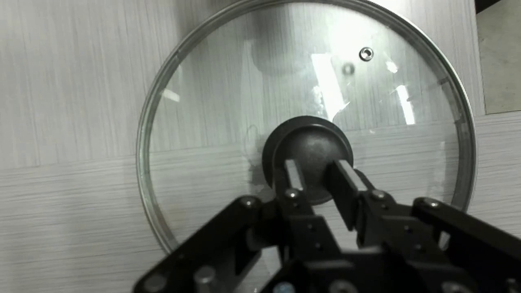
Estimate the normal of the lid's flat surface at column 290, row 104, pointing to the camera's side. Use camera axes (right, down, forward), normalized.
[-0.06, 0.04, -1.00]
